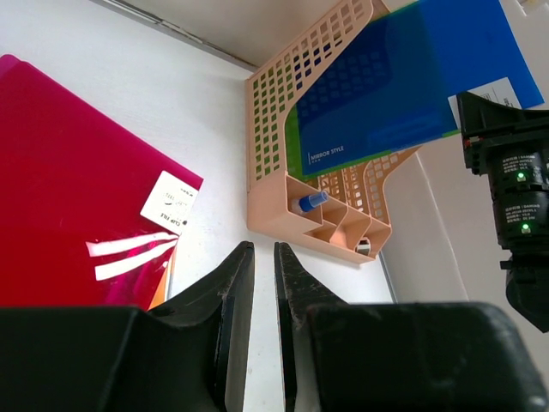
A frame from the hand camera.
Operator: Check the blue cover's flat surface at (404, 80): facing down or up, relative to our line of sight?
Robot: up
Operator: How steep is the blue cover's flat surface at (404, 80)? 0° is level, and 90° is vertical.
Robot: 71°
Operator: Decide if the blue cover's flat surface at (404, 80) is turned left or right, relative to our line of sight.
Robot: left
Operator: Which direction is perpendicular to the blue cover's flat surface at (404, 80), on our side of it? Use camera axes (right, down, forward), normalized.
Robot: x=-0.52, y=-0.28, z=-0.81
